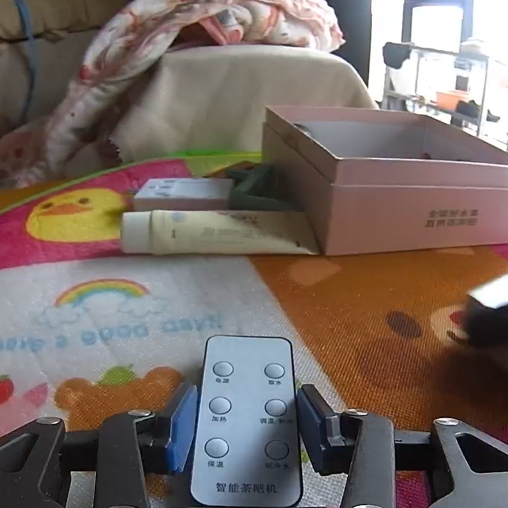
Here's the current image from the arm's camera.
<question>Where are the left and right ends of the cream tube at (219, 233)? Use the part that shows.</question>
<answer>(121, 233) and (318, 234)</answer>
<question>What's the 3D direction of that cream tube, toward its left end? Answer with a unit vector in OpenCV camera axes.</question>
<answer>x=-0.98, y=0.00, z=-0.20</answer>
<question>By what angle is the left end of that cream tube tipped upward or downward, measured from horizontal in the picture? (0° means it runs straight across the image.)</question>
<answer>0°</answer>
